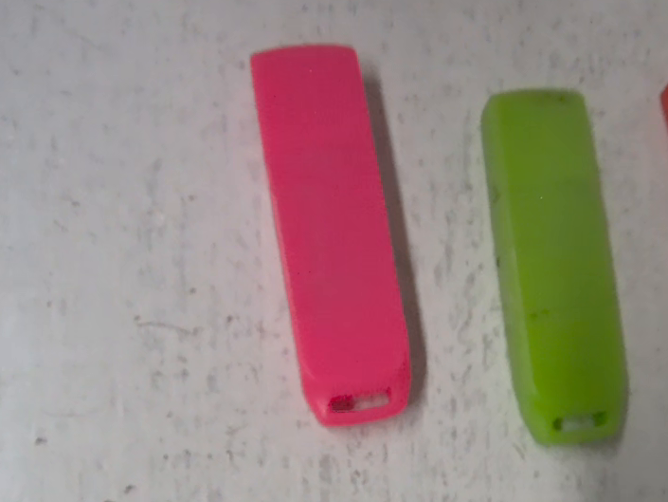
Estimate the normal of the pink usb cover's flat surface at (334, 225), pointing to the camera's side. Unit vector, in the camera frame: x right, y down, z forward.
[0.10, -0.35, -0.93]
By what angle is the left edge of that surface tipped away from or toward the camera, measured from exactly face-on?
6° toward the camera
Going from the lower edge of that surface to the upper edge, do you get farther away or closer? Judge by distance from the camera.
farther away
